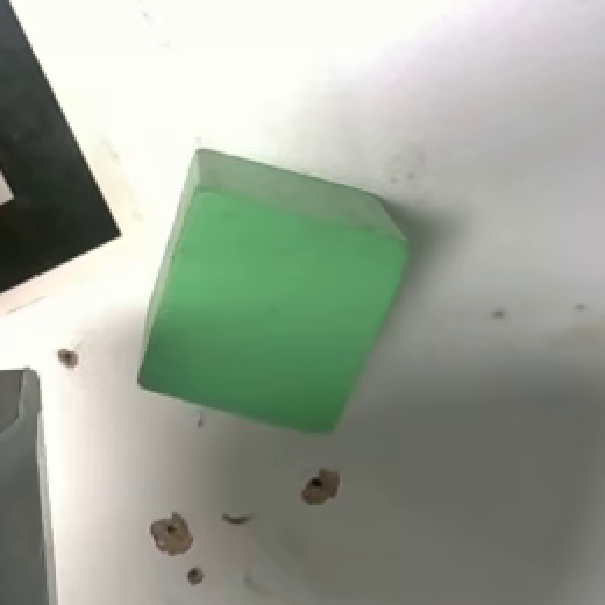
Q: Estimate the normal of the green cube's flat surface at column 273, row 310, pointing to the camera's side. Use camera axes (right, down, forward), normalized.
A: x=0.11, y=0.31, z=-0.94
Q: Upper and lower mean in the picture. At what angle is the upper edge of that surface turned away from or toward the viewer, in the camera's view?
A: 19° toward
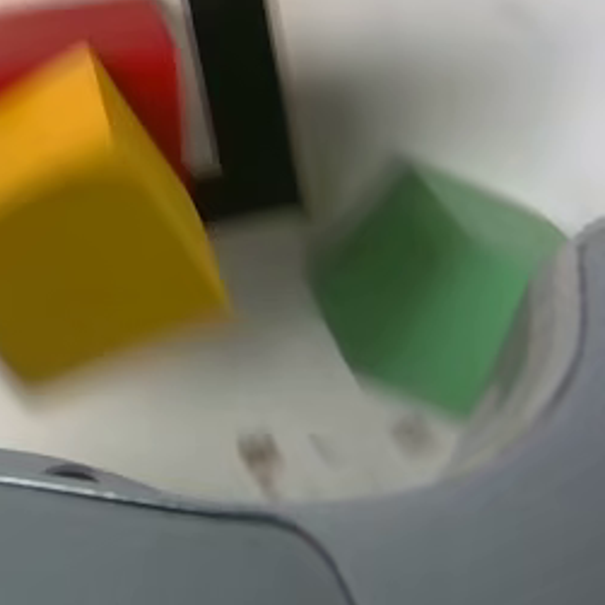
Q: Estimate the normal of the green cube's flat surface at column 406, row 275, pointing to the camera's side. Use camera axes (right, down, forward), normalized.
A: x=-0.79, y=-0.36, z=-0.50
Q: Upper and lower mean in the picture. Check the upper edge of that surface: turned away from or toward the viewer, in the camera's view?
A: Away
